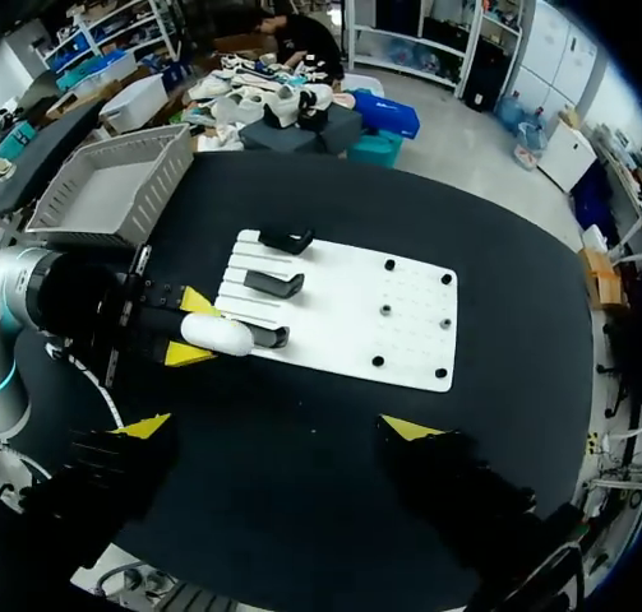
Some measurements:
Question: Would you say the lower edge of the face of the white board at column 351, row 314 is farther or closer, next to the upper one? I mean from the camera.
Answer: Closer.

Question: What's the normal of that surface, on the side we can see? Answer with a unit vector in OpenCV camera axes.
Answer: [0.03, -0.32, -0.95]

